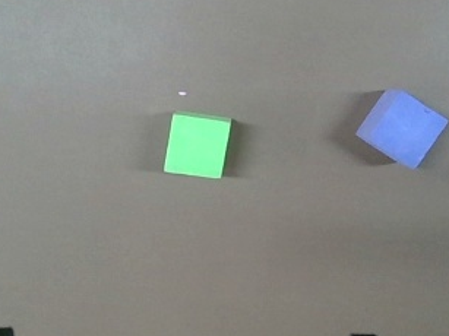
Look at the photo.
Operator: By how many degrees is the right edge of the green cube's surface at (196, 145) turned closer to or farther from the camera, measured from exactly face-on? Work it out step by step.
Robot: Normal (right, down, forward): [-0.08, 0.12, -0.99]
Result: 7 deg closer to the camera
